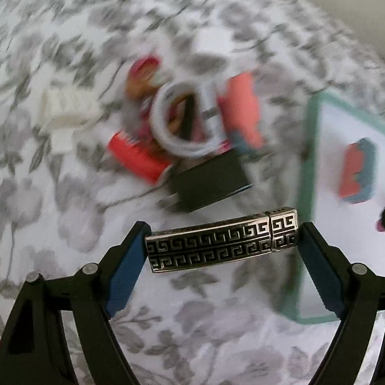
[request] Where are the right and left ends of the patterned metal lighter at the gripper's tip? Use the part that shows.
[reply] [300, 223] and [146, 255]
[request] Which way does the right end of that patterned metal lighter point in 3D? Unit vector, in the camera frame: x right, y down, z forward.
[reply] [0.98, -0.18, -0.05]
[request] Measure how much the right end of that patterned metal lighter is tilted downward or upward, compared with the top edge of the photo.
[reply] Upward by 12°
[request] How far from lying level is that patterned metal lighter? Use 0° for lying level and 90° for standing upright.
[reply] 11°
